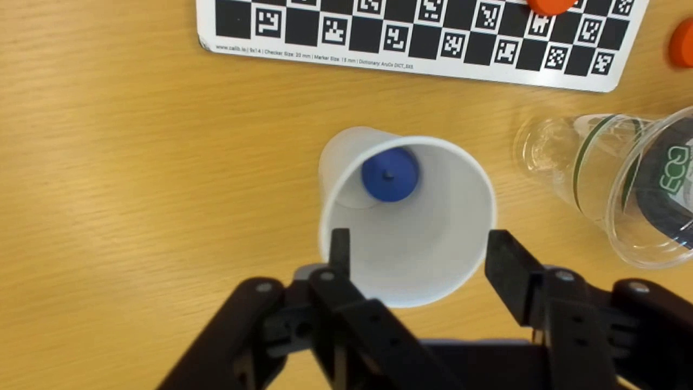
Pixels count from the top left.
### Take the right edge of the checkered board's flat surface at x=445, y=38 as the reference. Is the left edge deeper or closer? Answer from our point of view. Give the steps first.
Normal (right, down, forward): [0.20, 0.40, -0.89]
Result: closer

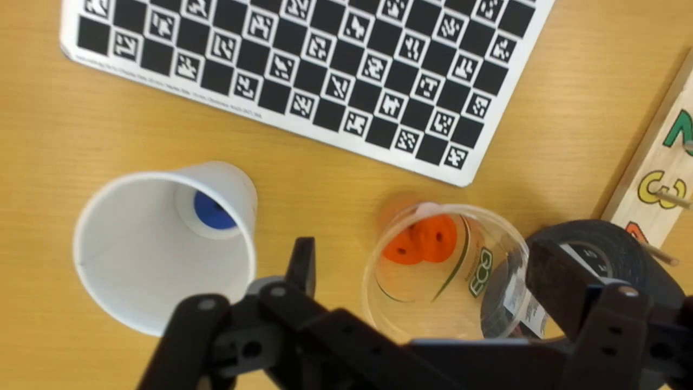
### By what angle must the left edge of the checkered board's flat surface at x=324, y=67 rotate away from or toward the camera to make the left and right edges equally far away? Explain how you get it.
Normal (right, down, forward): [0.05, 0.35, -0.94]
Result: 0°

